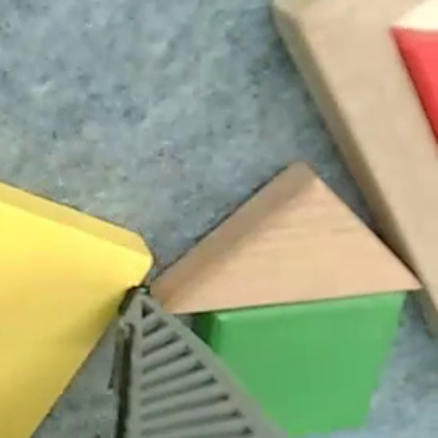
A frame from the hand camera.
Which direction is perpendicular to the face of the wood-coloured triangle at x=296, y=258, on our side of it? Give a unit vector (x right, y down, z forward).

x=0.40, y=0.51, z=-0.76

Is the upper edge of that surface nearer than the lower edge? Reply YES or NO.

YES

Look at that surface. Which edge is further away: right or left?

the right edge

